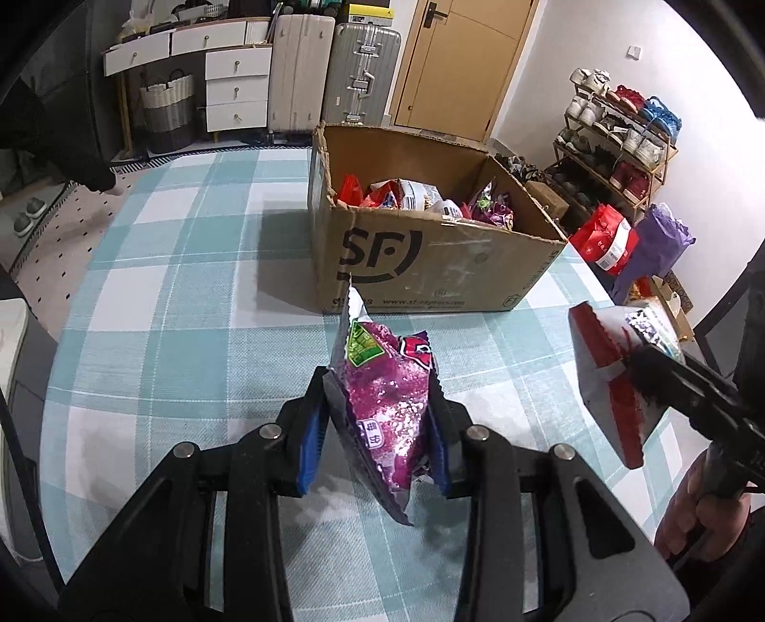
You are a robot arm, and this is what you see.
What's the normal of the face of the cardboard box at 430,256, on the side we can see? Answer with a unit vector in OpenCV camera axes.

(0.15, 0.81, -0.56)

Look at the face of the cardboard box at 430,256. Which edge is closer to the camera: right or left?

the left edge

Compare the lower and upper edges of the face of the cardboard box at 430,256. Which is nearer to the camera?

the upper edge

